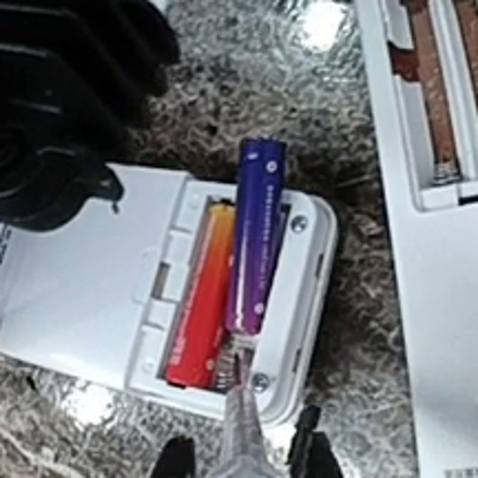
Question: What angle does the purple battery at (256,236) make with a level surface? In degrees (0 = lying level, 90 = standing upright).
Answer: 2°

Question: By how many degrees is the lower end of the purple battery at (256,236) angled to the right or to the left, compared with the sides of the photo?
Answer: To the left by 7°

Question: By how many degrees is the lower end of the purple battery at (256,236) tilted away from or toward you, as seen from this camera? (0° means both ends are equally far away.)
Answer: Toward me by 2°

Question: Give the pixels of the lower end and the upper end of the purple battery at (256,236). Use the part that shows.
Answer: (244,335) and (267,138)

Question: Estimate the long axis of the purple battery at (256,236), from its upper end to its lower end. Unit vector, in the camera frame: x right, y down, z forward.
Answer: (-0.12, 0.99, -0.04)

